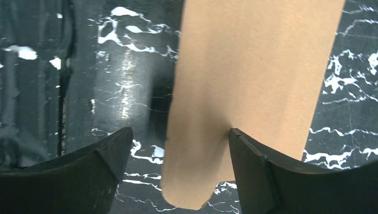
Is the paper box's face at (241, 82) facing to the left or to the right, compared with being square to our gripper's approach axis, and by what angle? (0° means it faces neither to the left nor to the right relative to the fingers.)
right by 19°

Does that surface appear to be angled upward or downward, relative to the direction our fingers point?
up

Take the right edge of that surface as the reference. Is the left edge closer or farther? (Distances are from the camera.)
closer

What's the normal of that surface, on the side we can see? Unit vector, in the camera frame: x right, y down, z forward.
x=0.28, y=0.22, z=-0.93

